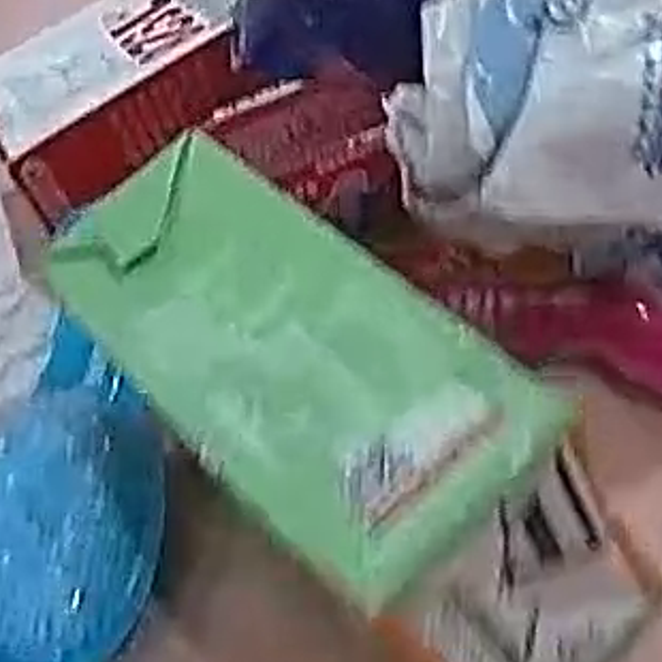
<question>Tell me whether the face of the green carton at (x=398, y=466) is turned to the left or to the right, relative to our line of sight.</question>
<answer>to the left</answer>
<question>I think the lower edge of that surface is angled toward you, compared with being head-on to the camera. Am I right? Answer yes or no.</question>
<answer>yes</answer>
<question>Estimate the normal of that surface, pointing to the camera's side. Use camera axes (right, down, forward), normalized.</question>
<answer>[-0.37, -0.68, -0.63]</answer>
